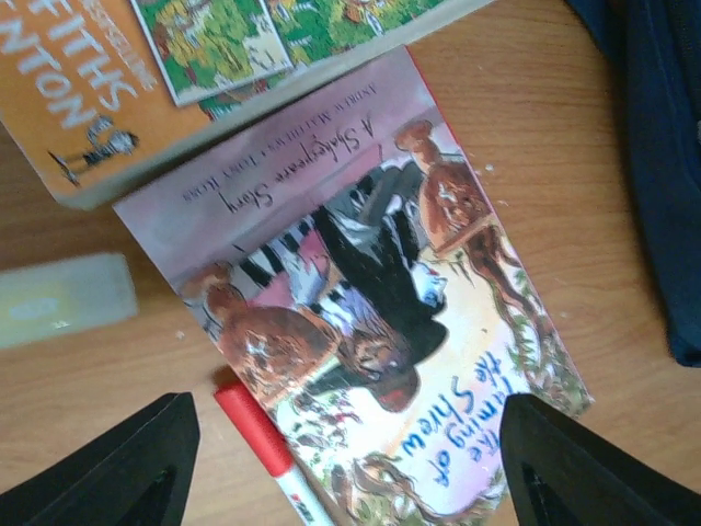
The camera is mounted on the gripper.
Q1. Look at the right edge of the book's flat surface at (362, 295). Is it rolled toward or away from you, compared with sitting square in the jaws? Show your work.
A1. Normal (right, down, forward): [0.42, 0.02, -0.91]
Line between the fingertips: [1.00, 0.00, 0.00]
Result: away from me

